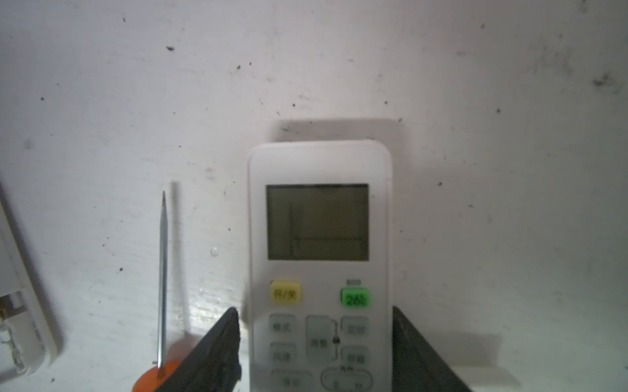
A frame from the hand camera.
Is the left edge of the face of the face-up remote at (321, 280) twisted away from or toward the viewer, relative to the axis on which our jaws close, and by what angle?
away by 5°

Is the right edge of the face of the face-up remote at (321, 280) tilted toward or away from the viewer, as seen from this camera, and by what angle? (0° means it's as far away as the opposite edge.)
toward by 2°

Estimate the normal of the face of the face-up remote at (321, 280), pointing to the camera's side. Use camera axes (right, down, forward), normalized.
(-0.07, 0.05, -1.00)

